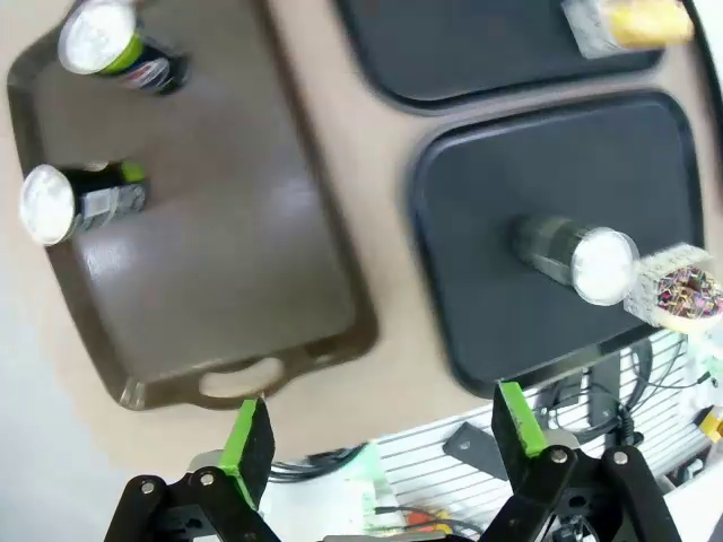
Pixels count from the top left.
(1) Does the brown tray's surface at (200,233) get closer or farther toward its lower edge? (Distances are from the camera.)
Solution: Farther
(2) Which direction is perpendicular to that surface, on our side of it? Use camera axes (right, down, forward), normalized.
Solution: [0.04, 0.26, -0.97]
